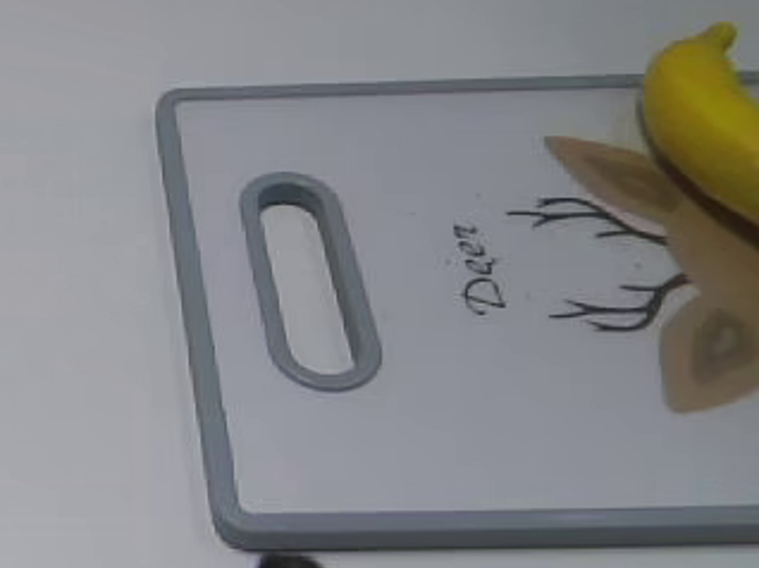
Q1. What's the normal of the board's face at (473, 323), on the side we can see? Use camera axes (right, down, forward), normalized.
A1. [0.20, -0.67, -0.71]

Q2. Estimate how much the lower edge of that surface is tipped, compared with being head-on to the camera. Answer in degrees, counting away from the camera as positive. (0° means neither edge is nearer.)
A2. -42

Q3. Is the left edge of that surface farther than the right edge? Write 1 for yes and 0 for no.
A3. 0

